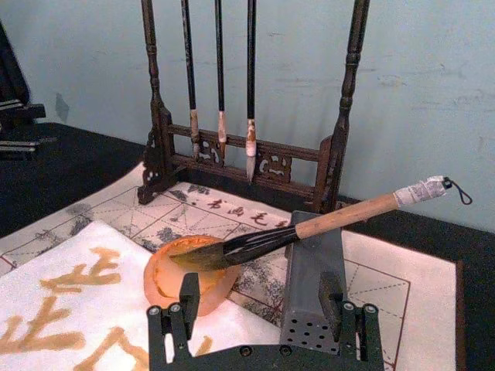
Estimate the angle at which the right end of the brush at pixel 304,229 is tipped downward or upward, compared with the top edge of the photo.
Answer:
Up by 18°
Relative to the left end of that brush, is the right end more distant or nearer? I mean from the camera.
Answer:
Nearer
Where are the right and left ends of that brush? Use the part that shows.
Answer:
450,183 and 173,270
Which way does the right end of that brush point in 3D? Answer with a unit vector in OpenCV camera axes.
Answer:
(0.87, -0.35, -0.34)
